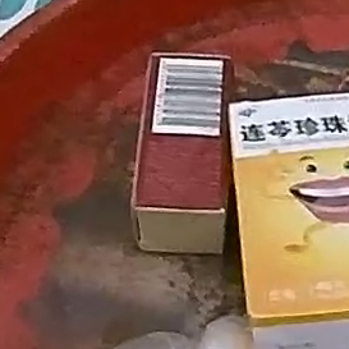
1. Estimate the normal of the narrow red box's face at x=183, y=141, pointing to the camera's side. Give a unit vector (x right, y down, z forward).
[-0.02, -0.53, -0.85]
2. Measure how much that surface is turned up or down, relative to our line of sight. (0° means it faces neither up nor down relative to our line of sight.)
34 degrees up.
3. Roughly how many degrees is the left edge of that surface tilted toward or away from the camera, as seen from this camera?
1 degree away.
